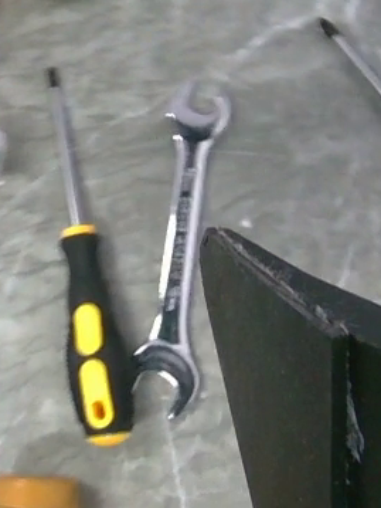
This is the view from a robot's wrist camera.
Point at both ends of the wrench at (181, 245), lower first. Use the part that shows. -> (159, 417) and (201, 82)
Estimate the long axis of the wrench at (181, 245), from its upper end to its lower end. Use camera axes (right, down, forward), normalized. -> x=-0.13, y=0.98, z=-0.17
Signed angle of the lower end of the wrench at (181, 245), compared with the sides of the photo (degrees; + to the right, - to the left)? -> -7
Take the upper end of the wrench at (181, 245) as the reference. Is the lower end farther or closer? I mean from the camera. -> Closer
